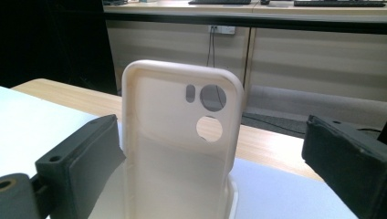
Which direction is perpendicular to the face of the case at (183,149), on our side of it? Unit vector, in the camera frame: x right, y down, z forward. (-0.33, 0.27, -0.90)
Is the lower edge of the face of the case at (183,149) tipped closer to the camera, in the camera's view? No.
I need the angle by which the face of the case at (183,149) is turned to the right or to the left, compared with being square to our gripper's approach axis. 20 deg to the left.
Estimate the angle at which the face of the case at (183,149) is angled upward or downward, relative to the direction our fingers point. 1 deg upward.
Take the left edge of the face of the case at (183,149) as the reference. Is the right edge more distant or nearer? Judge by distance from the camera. Nearer.
